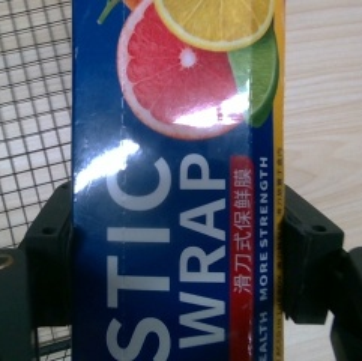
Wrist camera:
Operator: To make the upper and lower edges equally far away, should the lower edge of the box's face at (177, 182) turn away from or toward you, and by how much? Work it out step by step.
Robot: Normal (right, down, forward): x=0.09, y=-0.01, z=-1.00
Result: 0°
